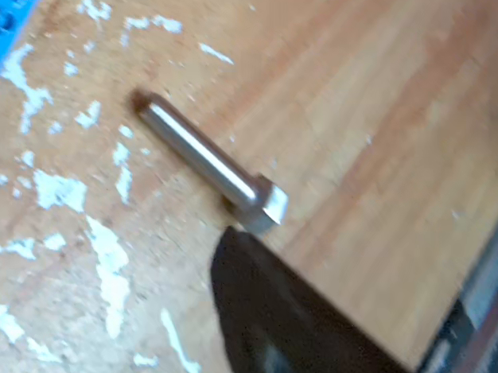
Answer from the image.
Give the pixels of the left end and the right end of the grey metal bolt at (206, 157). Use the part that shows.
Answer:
(142, 99) and (279, 224)
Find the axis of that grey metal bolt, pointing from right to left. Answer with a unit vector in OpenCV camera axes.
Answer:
x=-0.67, y=-0.60, z=-0.42
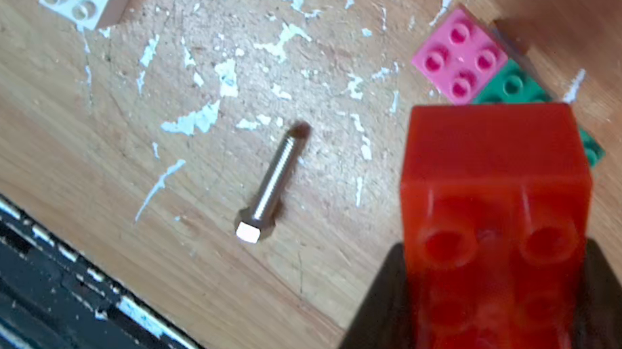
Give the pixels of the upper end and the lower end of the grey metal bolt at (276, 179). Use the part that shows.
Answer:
(304, 122) and (245, 241)
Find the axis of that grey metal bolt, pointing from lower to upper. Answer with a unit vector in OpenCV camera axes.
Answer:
x=0.39, y=-0.82, z=-0.41
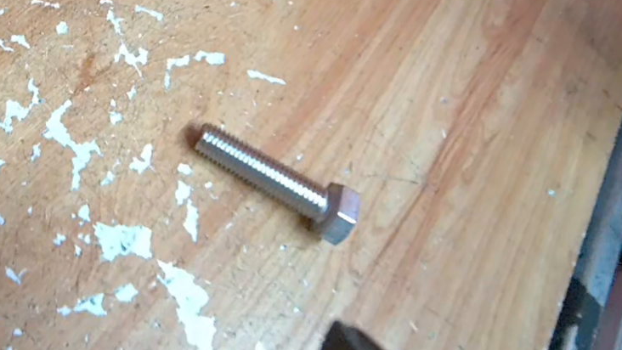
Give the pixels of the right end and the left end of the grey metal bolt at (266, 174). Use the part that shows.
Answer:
(355, 226) and (188, 128)
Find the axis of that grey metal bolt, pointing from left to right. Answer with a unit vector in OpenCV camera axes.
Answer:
x=0.84, y=0.46, z=0.28
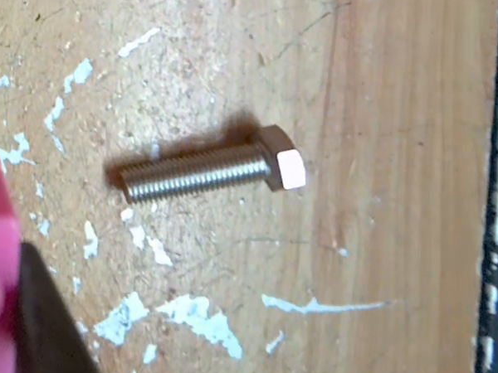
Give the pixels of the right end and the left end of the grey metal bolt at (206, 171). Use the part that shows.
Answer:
(301, 154) and (120, 186)
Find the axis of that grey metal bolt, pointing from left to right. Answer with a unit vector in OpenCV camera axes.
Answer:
x=0.91, y=-0.25, z=0.33
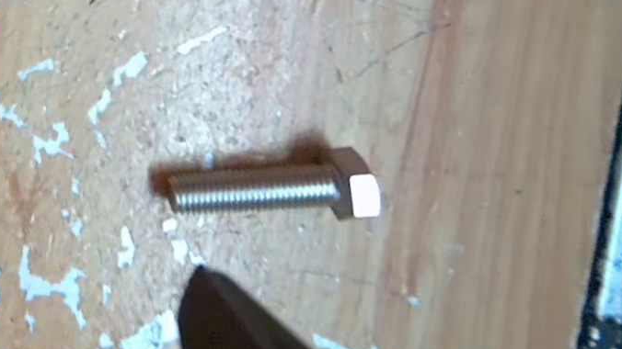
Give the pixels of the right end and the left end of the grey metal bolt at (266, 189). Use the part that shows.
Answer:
(378, 183) and (168, 194)
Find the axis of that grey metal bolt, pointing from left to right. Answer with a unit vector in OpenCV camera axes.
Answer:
x=0.92, y=-0.14, z=0.38
